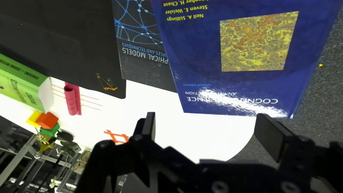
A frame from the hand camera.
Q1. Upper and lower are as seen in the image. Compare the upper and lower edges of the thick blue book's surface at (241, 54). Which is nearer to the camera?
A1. the upper edge

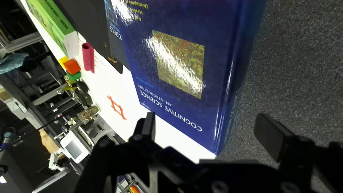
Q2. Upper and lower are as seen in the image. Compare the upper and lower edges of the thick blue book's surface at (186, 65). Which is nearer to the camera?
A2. the upper edge

